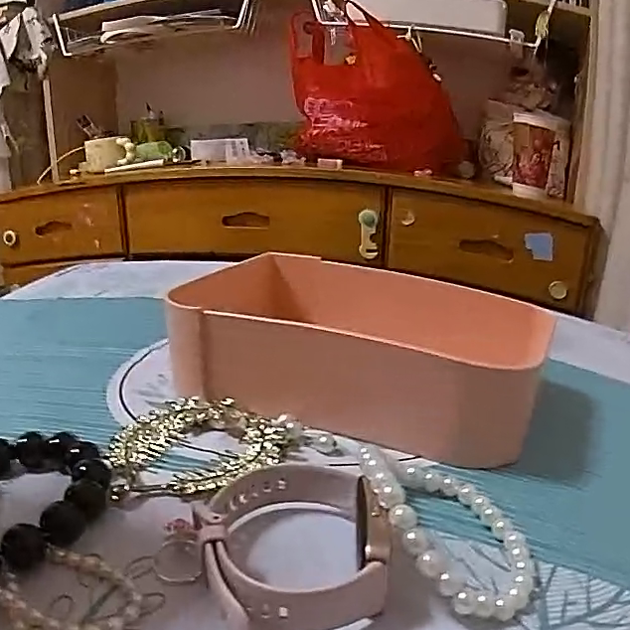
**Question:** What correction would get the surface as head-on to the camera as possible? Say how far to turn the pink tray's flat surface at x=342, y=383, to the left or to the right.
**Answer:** Turn it right by 23°.

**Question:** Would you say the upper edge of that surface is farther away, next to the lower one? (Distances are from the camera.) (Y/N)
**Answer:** N

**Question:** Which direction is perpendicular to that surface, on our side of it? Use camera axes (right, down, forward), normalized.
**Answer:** [-0.39, 0.27, -0.88]

